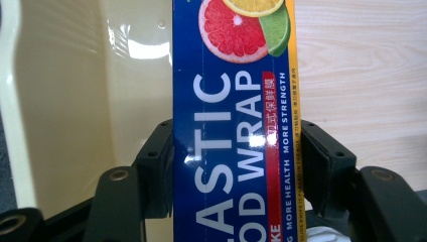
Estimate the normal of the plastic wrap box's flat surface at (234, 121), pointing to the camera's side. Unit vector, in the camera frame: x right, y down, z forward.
[0.06, -0.10, -0.99]
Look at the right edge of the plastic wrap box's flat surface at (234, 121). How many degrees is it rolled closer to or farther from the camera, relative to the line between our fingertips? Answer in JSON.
{"direction": "farther", "degrees": 3}
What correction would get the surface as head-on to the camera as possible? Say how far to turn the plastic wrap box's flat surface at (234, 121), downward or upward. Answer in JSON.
{"turn": "down", "degrees": 6}
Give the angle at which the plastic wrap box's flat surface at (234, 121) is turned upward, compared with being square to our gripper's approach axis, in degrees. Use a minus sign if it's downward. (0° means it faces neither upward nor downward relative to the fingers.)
23
